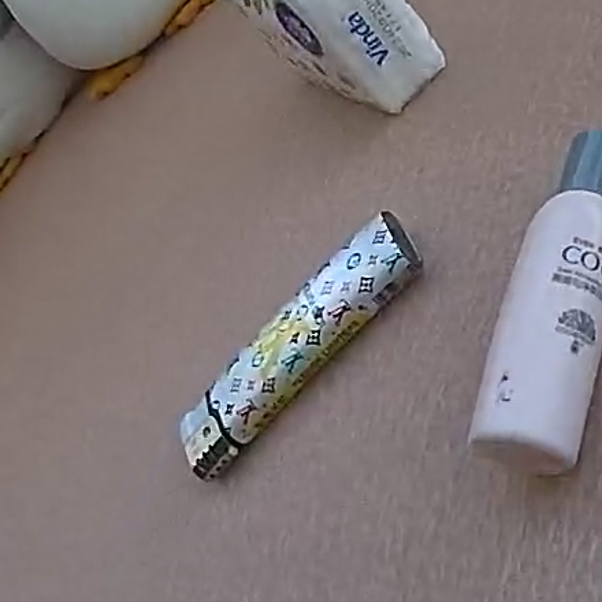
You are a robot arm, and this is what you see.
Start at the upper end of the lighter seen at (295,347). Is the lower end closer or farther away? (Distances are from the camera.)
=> farther away
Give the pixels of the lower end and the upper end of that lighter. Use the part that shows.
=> (189,468) and (410,235)
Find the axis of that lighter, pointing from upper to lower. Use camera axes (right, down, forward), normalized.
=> (-0.69, 0.67, 0.29)
